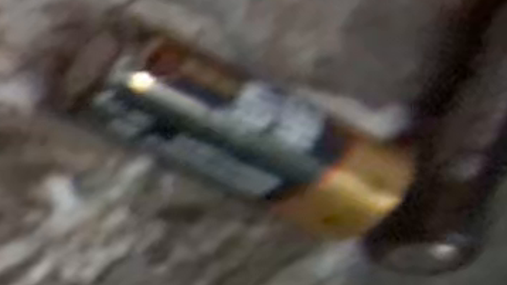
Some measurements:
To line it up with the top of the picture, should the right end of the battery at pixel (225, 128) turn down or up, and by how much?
Turn it 26 deg up
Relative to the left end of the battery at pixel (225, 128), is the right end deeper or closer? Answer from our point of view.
Deeper
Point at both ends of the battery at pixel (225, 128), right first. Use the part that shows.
(393, 209) and (73, 54)
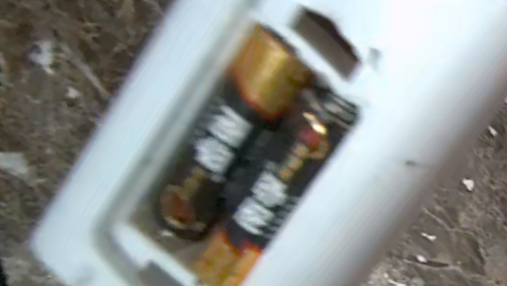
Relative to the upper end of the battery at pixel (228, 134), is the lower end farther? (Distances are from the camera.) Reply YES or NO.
YES
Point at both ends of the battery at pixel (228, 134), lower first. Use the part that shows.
(170, 231) and (285, 40)
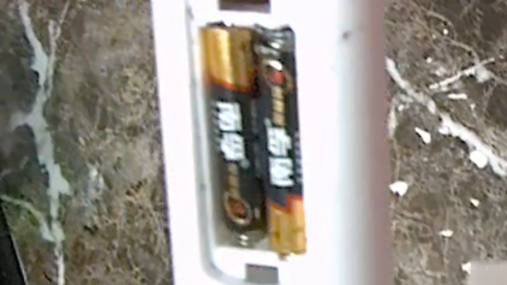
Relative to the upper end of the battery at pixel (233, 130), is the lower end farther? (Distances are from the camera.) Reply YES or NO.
YES
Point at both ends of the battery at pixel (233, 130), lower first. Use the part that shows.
(242, 240) and (224, 23)
